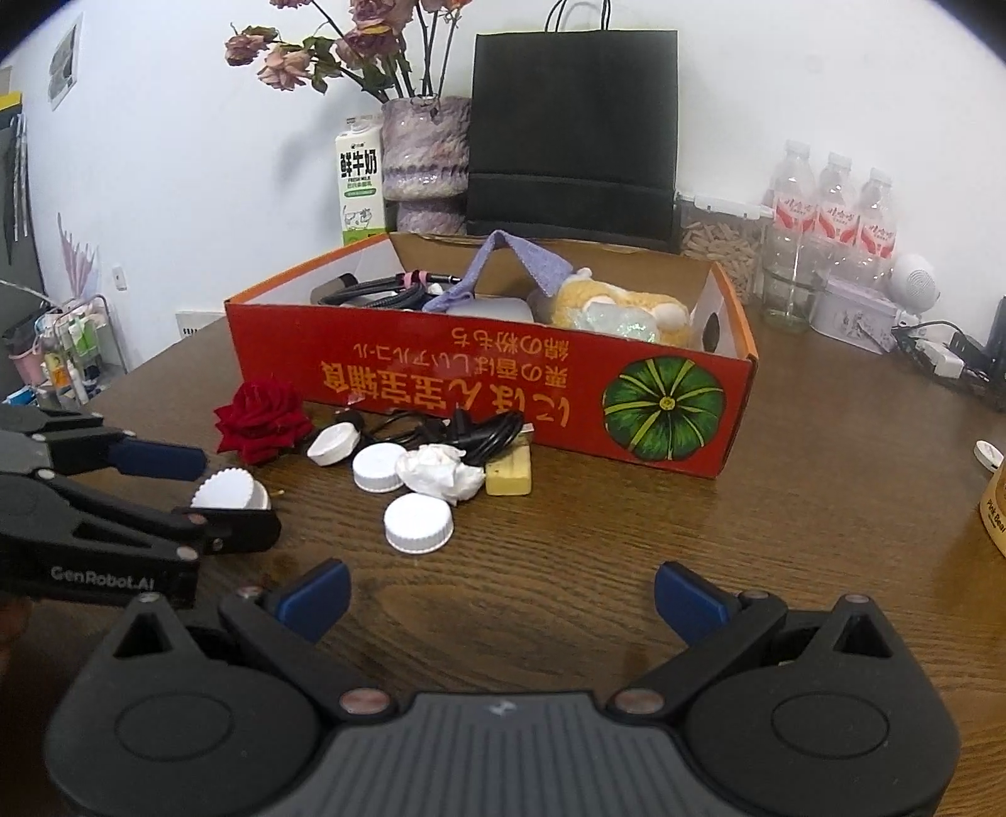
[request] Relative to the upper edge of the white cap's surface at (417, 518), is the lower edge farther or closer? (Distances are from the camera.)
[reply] closer
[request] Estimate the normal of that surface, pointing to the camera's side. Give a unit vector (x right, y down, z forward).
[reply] [-0.02, -0.81, -0.59]
